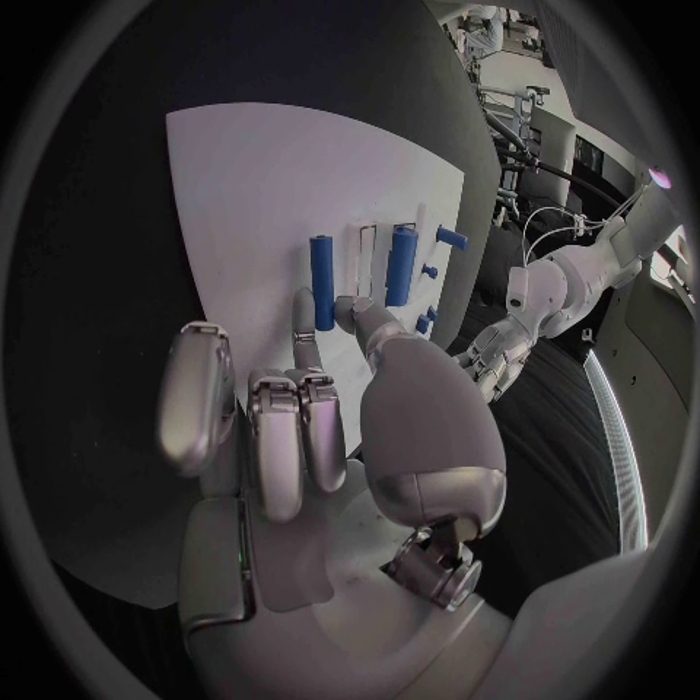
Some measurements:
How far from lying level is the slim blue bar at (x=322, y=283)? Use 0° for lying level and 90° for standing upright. 4 degrees
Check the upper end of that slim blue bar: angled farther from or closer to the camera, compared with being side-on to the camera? closer
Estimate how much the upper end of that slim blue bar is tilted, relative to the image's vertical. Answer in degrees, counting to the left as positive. 3
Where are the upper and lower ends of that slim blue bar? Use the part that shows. (x=320, y=235) and (x=325, y=330)
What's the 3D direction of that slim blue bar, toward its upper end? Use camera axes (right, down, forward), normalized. [0.00, -0.83, -0.56]
